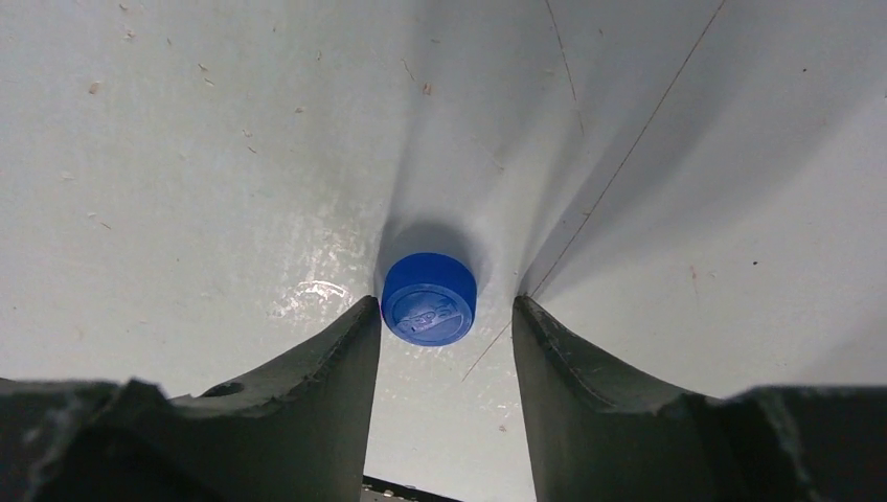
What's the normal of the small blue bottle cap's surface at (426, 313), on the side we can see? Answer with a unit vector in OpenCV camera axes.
x=-0.05, y=0.55, z=-0.83
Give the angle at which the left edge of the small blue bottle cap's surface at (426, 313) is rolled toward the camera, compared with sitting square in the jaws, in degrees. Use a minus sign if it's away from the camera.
-2
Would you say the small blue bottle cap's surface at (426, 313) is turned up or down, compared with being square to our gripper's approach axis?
Up
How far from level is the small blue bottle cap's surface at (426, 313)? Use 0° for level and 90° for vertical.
3 deg
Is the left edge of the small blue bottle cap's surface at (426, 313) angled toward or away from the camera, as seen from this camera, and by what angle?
6 deg away
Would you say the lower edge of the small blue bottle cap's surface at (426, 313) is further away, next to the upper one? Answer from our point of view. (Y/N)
Y
